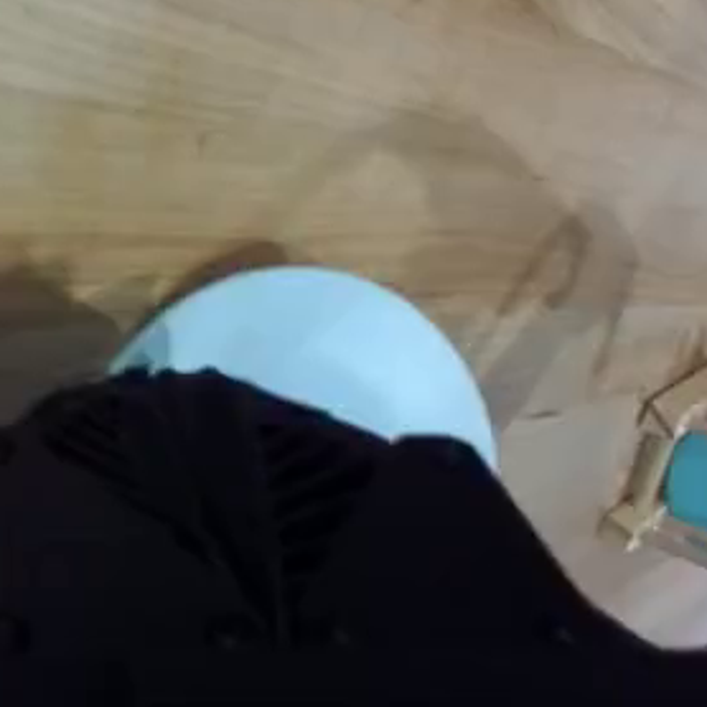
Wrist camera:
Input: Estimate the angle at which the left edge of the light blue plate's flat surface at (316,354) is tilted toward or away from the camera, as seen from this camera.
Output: 32 degrees toward the camera
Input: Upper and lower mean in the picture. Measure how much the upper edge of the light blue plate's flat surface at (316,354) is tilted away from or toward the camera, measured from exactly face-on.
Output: 8 degrees toward the camera
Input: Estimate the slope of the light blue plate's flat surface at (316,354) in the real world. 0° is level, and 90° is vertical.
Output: 31 degrees
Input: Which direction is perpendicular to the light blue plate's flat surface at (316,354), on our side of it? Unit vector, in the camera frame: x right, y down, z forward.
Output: [0.56, 0.11, -0.82]
